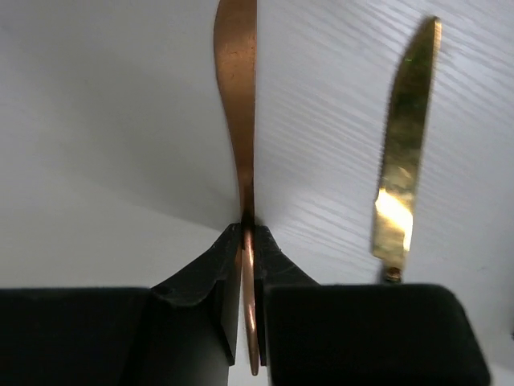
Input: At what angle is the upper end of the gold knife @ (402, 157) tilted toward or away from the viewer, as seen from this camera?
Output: Toward by 25°
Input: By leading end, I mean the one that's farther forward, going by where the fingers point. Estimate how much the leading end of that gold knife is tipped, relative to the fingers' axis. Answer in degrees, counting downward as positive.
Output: -68
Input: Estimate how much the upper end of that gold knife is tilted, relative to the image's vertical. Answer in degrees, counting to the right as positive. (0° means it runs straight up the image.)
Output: 8
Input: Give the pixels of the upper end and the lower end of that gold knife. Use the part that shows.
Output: (422, 18) and (384, 279)
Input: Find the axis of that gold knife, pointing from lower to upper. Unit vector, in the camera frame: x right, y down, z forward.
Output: (-0.09, -0.88, -0.48)
